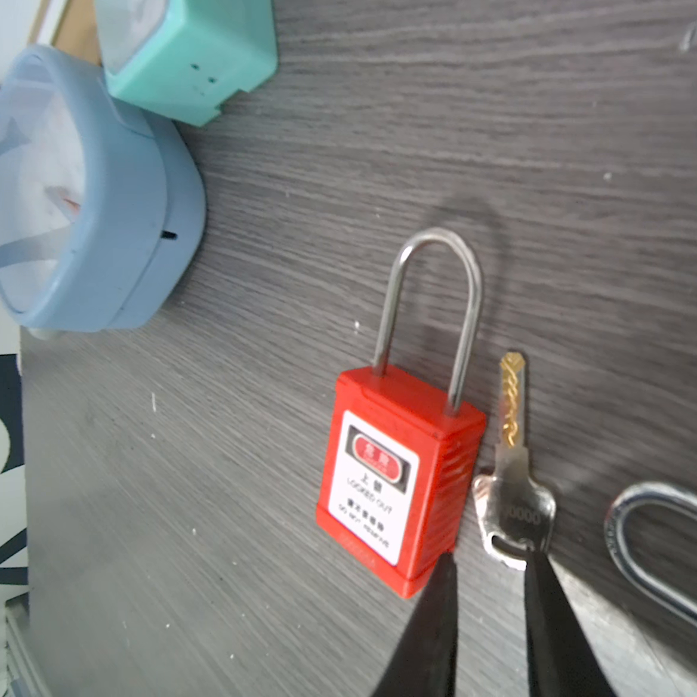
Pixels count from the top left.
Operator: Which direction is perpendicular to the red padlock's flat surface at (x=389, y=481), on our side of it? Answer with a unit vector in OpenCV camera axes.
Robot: [-0.76, 0.09, -0.64]
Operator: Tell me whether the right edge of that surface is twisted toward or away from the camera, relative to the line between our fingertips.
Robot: Toward
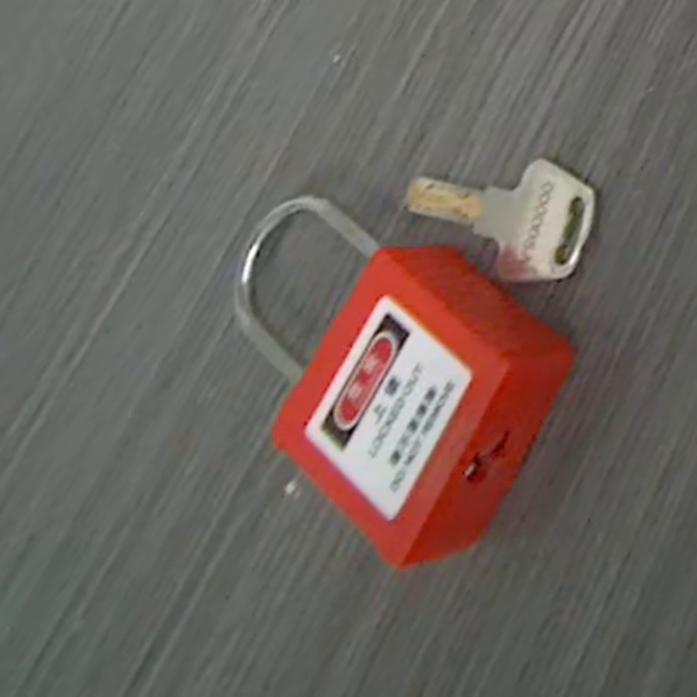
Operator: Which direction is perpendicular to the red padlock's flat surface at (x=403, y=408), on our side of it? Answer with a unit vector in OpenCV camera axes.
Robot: [-0.73, -0.03, -0.68]
